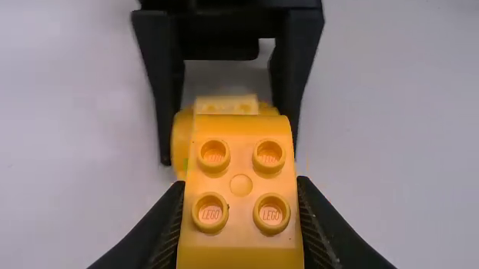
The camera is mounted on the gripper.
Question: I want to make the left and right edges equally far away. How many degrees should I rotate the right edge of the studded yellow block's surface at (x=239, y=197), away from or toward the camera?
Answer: 0°

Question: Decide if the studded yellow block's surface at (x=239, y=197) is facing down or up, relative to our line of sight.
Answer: up

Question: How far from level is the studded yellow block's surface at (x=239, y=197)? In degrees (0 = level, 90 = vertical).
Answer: 4°

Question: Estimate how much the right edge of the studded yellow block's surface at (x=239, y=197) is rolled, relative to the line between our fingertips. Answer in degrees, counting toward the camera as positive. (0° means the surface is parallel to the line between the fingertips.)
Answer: 0

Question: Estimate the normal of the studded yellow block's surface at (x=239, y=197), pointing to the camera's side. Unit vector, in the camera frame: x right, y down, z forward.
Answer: [-0.01, -0.49, -0.87]

